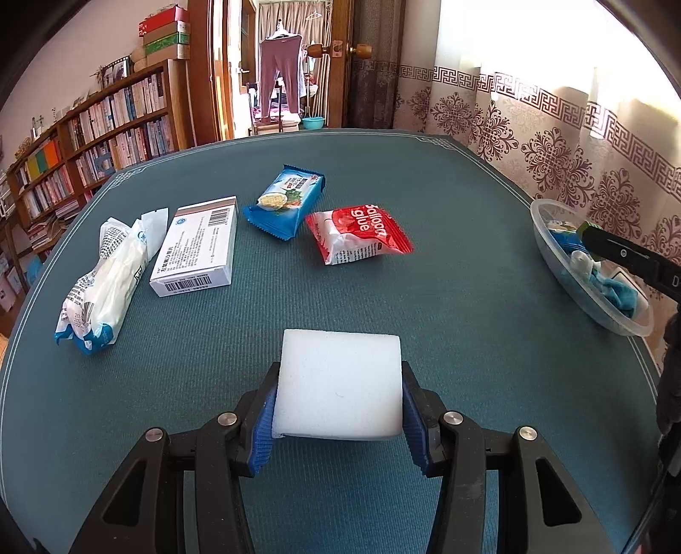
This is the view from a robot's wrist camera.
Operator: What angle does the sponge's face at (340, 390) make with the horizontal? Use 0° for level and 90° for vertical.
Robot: 4°
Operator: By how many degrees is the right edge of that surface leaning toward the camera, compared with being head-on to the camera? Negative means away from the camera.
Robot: -3
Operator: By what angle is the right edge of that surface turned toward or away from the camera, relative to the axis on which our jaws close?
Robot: 2° away
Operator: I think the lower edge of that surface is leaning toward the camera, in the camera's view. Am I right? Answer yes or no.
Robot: yes
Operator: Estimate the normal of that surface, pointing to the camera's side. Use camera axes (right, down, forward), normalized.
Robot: x=0.05, y=-0.64, z=-0.77
